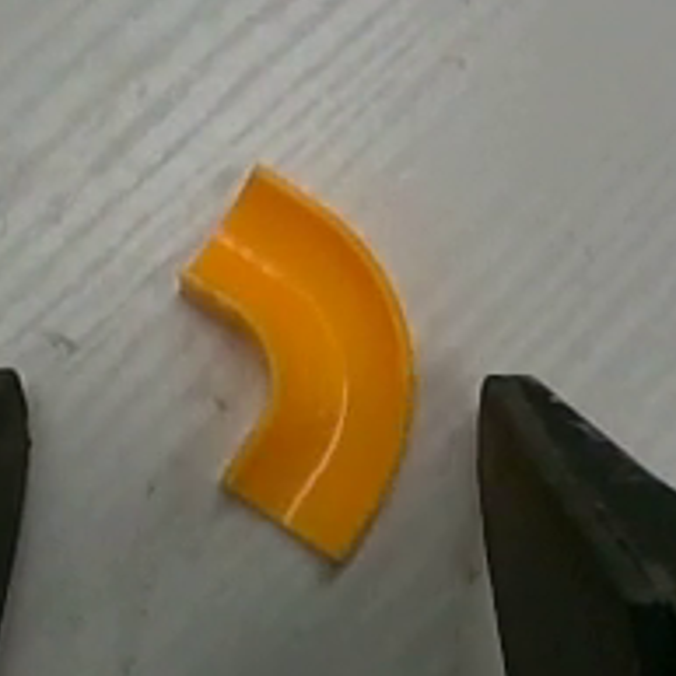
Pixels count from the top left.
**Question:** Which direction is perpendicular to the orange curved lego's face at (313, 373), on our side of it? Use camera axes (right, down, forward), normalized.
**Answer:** x=0.05, y=-0.06, z=-1.00

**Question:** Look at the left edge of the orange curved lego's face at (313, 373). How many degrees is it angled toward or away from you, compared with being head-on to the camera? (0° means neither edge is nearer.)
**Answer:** toward me by 2 degrees

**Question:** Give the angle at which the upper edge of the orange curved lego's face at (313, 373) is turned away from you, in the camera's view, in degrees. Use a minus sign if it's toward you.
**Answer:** 2

